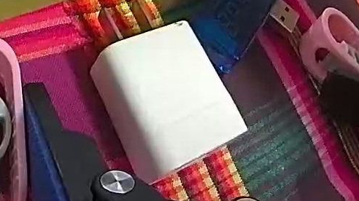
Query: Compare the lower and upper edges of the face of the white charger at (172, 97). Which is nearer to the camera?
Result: Lower
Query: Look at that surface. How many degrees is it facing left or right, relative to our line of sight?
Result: Right by 26 degrees
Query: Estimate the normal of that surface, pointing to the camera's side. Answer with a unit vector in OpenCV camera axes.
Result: x=0.41, y=-0.41, z=-0.82
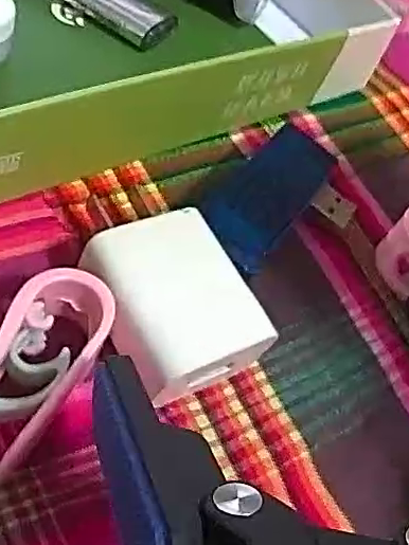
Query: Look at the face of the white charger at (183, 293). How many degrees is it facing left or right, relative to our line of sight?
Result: Right by 22 degrees
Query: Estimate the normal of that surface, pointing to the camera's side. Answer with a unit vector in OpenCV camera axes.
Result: x=0.34, y=-0.55, z=-0.76
